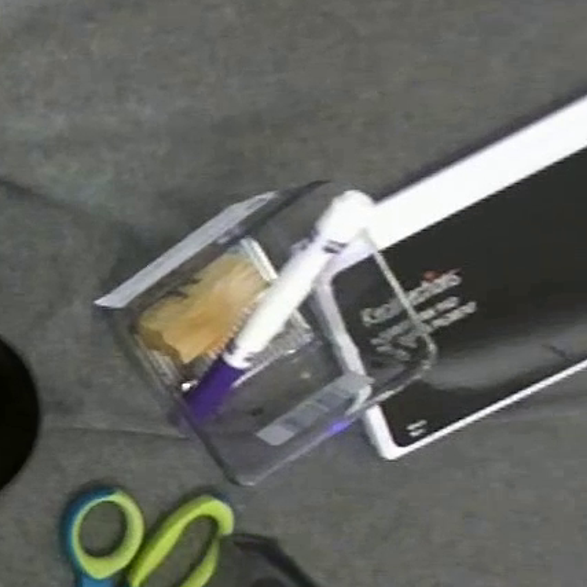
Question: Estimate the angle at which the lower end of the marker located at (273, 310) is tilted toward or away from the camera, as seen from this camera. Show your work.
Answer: Ends: lower (191, 416); upper (363, 193)
Axis, upper to lower (right, down, forward): x=-0.48, y=0.70, z=0.53
Result: 34 degrees away from the camera

